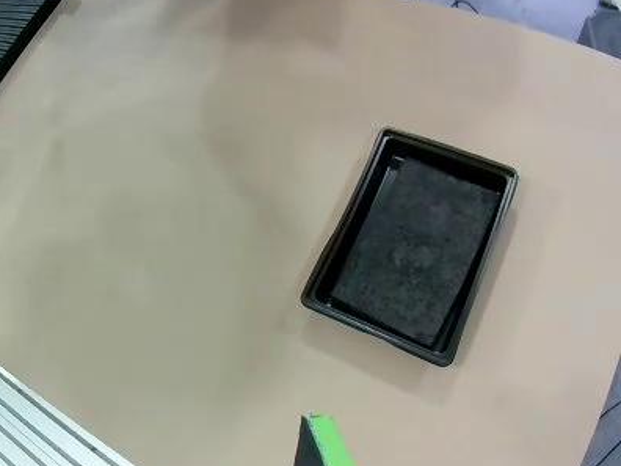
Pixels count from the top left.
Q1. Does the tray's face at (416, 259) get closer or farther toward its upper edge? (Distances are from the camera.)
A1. Farther.

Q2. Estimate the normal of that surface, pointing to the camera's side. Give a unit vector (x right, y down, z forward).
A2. x=-0.16, y=-0.42, z=-0.89

